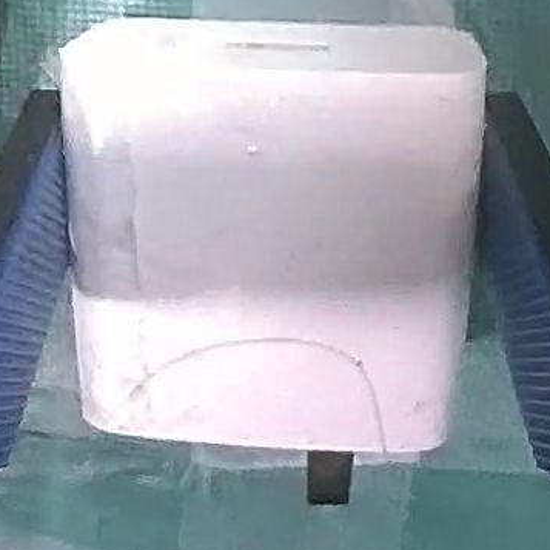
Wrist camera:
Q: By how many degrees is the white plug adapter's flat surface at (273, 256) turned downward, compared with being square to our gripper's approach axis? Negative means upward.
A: -9
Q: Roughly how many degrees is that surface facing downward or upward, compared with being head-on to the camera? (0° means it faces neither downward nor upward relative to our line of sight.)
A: downward by 28°
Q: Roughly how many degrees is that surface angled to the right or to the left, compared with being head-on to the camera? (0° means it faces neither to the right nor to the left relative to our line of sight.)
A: to the left by 2°
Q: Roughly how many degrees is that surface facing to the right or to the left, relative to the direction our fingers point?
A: to the left by 2°
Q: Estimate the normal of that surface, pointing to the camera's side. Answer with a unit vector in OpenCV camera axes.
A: x=-0.03, y=0.49, z=-0.87
